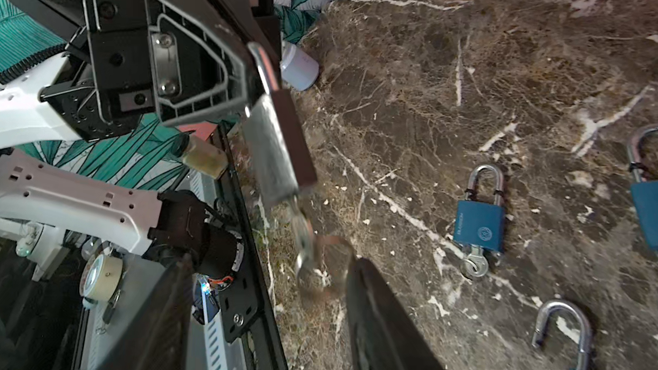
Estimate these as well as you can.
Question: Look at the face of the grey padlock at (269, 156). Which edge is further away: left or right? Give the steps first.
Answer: Normal (right, down, forward): (-0.73, 0.21, -0.65)
Result: Left

